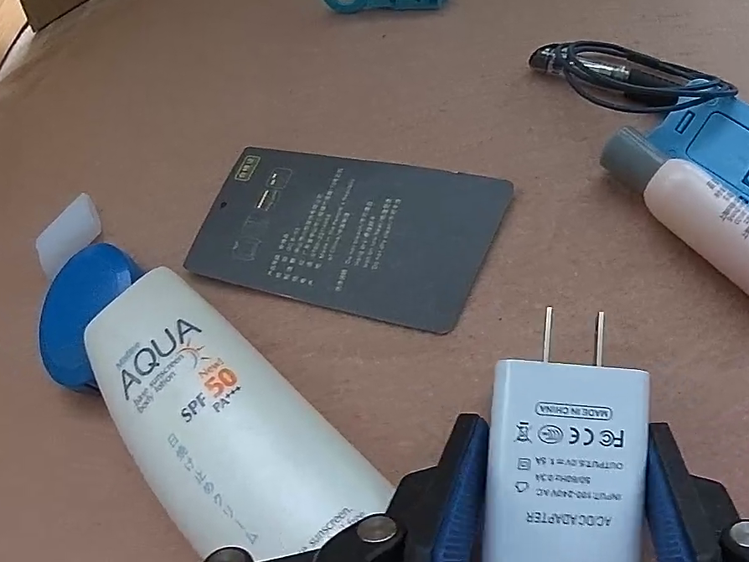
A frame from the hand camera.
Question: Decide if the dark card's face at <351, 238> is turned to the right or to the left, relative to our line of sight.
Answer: Left.

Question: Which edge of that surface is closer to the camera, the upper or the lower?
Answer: Lower.

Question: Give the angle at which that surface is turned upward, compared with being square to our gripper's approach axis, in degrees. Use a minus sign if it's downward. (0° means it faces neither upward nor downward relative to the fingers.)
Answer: 37

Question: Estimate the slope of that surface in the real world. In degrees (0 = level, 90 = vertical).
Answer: 0 degrees.

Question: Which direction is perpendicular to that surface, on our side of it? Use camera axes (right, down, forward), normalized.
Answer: (-0.24, -0.40, -0.89)

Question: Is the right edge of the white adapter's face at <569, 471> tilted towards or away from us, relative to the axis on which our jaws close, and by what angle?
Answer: Away by 4 degrees.

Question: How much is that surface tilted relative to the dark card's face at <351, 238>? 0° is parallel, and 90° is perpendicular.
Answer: 2 degrees.

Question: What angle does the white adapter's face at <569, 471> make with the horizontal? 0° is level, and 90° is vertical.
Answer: 2 degrees.

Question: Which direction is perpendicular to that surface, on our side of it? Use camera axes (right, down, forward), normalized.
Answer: (-0.25, -0.38, -0.89)

